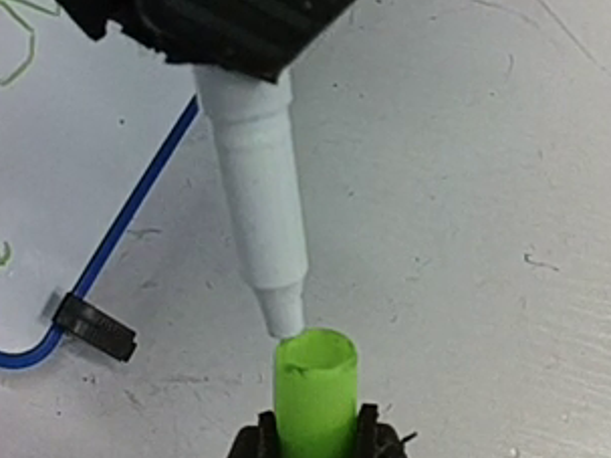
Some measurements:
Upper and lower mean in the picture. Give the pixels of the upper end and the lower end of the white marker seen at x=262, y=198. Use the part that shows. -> x=241, y=59 and x=286, y=337
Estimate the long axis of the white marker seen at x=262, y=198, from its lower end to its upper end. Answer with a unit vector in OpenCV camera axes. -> [-0.09, -0.76, -0.64]
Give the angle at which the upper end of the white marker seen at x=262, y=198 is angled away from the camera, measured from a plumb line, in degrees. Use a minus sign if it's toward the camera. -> 21
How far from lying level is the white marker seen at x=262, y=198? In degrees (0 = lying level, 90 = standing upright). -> 67 degrees
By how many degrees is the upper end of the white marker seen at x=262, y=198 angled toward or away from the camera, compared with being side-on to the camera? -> Toward the camera by 39 degrees
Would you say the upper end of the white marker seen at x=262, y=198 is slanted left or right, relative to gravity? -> Right
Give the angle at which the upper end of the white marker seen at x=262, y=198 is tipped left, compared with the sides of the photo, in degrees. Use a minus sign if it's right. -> 9
